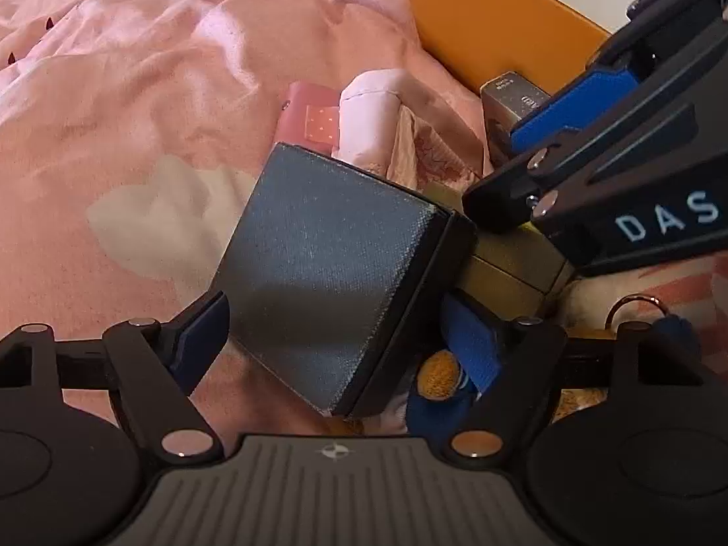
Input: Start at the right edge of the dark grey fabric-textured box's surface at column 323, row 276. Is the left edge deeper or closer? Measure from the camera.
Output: deeper
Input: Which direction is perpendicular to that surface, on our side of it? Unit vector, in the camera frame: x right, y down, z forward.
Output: (-0.50, -0.13, -0.86)
